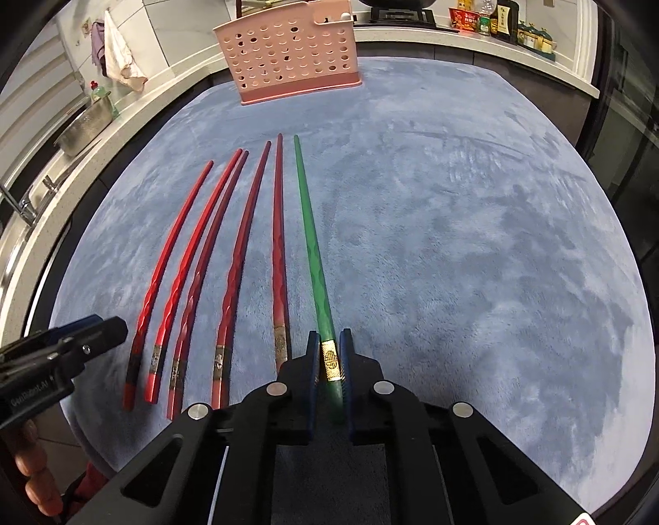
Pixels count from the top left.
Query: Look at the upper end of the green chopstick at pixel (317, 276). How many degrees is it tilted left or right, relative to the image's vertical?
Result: 9 degrees left
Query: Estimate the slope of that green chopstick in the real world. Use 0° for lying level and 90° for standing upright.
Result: 0 degrees
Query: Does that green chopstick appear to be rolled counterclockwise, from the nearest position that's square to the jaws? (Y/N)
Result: Y
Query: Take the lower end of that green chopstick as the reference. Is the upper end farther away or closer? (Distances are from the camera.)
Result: farther away
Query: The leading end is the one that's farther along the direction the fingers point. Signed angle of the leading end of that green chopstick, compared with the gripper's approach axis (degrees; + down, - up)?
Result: -45
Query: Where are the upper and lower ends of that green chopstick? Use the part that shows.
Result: (296, 135) and (341, 418)
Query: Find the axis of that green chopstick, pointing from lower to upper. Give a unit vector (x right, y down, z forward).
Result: x=-0.16, y=-0.82, z=0.54
